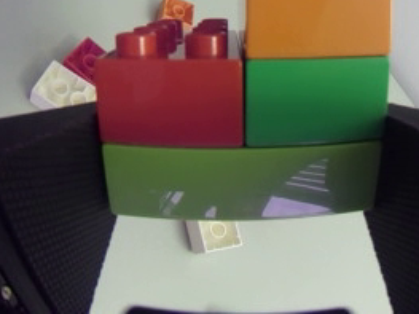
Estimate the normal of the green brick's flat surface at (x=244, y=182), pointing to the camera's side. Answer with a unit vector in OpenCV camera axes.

(-0.05, 0.43, -0.90)

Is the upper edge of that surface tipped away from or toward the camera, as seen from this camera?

Toward the camera

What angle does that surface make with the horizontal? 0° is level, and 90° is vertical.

56 deg

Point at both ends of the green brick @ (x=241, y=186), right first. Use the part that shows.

(x=382, y=174) and (x=100, y=179)

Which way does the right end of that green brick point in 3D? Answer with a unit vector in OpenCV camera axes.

(1.00, 0.00, -0.06)

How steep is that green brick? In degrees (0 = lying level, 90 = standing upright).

32 deg

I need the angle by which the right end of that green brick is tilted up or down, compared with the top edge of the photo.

Up by 1 deg

